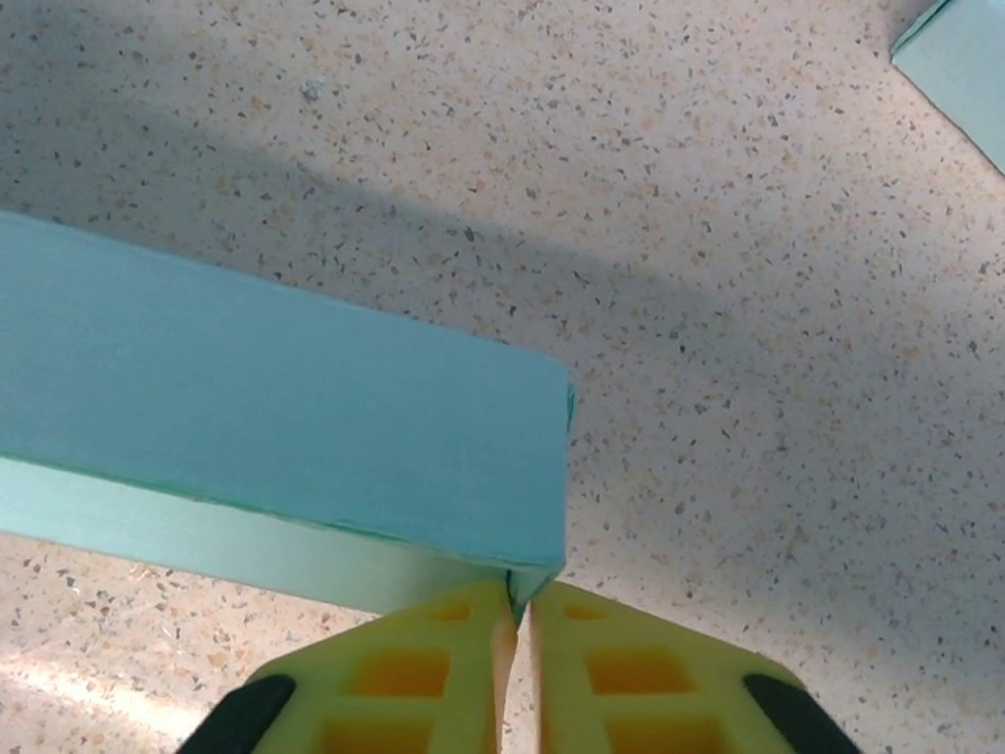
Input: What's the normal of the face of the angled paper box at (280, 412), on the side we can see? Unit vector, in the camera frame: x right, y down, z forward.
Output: (0.20, -0.59, -0.79)
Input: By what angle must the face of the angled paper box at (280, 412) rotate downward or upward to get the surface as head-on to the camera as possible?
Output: Turn it downward by 33°
